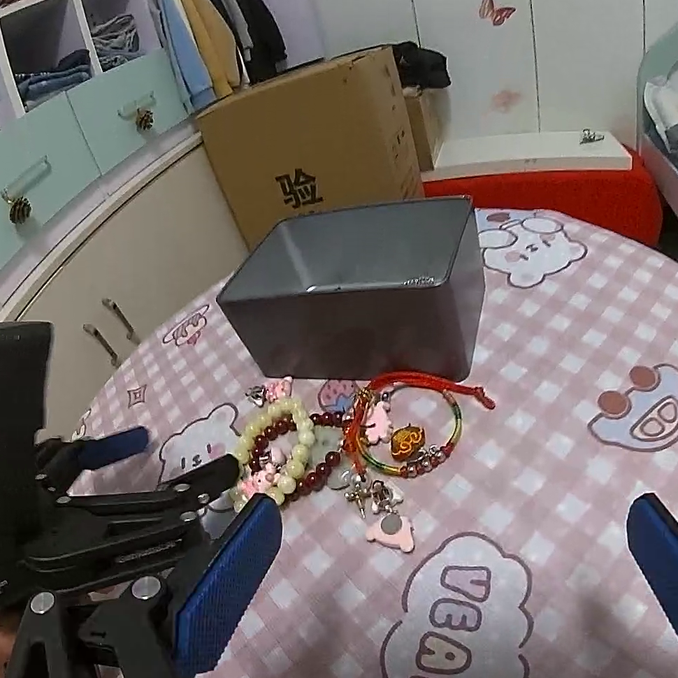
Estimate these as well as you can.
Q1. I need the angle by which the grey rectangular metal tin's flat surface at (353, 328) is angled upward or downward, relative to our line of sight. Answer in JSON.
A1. {"direction": "down", "degrees": 46}

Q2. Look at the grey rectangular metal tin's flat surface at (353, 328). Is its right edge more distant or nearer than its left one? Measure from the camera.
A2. Nearer

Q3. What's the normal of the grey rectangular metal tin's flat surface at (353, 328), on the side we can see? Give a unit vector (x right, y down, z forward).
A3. (-0.32, 0.71, -0.63)

